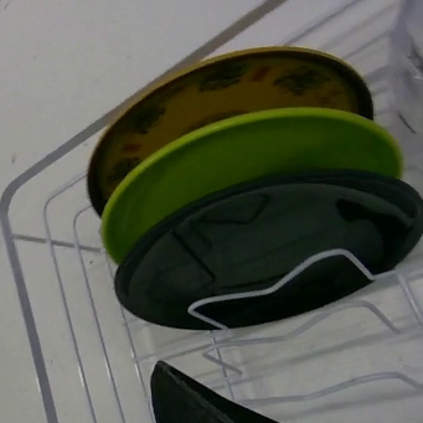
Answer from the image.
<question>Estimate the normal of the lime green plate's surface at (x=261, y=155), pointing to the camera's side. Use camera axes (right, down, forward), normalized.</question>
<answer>(0.27, 0.61, -0.75)</answer>
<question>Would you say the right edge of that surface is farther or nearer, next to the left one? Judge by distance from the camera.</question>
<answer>farther</answer>
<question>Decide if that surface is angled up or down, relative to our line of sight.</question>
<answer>down</answer>
